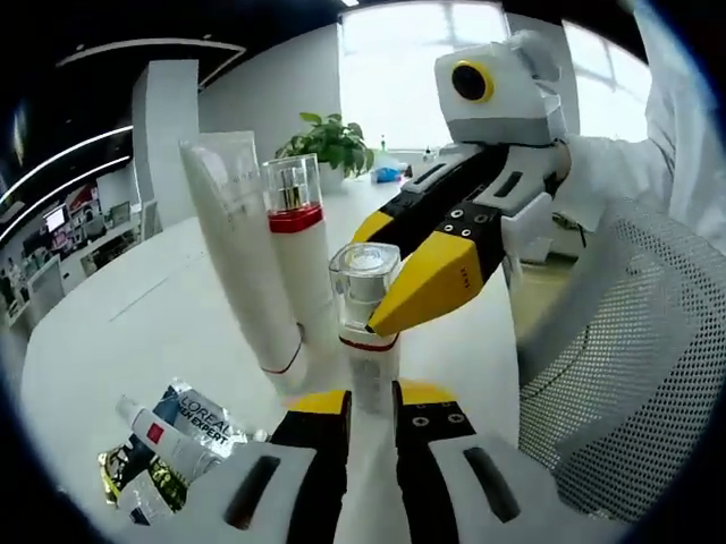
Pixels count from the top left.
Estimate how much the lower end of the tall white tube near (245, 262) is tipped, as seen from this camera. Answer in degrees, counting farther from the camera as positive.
27
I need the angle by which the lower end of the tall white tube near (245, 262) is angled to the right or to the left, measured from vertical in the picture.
To the right by 18 deg.
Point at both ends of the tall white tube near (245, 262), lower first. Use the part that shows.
(299, 388) and (216, 129)
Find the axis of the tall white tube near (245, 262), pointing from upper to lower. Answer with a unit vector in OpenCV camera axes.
[0.10, 0.87, 0.47]
